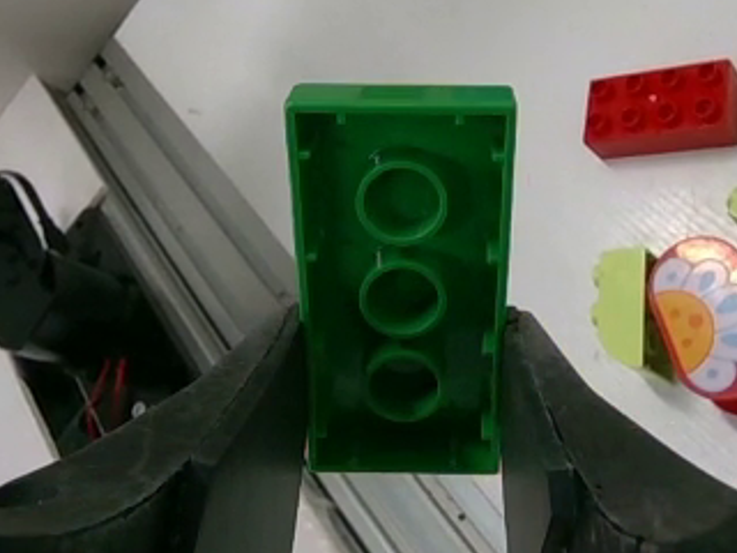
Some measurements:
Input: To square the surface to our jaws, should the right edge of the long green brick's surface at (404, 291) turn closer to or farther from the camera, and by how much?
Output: Turn it closer to the camera by 2 deg.
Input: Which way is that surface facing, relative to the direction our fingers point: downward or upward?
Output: Upward.
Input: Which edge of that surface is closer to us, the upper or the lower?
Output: The upper edge.
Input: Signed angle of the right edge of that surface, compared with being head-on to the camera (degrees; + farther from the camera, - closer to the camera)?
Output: -1
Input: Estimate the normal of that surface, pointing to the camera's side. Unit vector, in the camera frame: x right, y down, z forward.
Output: x=-0.05, y=0.45, z=-0.89
